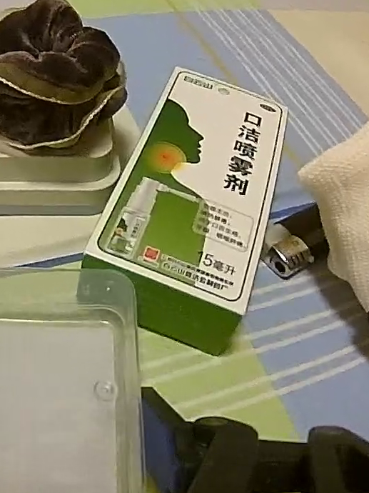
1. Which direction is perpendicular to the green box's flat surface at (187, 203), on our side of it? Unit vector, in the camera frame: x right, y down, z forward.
(0.23, -0.57, -0.79)
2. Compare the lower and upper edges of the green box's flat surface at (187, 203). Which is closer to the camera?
Lower.
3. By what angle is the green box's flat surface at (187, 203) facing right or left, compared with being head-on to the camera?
Right by 17 degrees.
